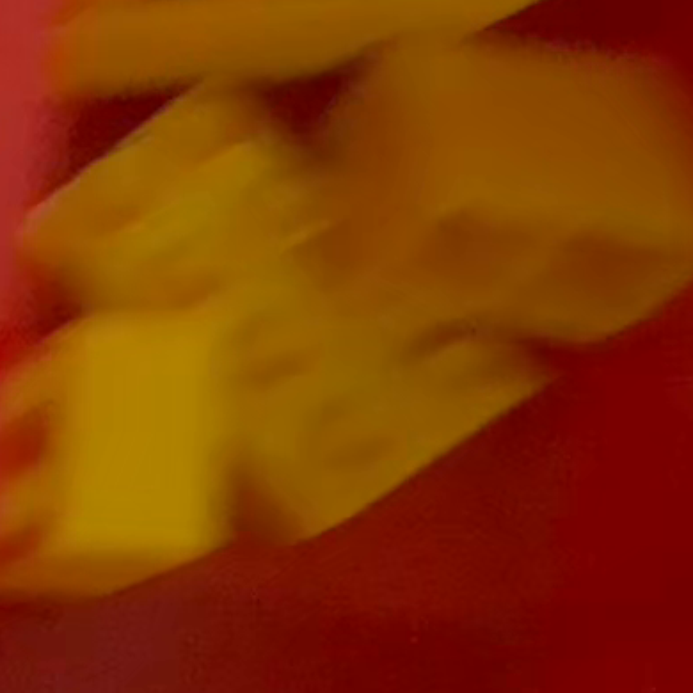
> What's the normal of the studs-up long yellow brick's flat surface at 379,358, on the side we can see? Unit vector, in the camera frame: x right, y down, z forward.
[0.50, -0.16, -0.85]
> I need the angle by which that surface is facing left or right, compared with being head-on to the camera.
31 degrees right.
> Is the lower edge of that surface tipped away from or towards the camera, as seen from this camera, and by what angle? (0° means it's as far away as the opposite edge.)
10 degrees towards the camera.
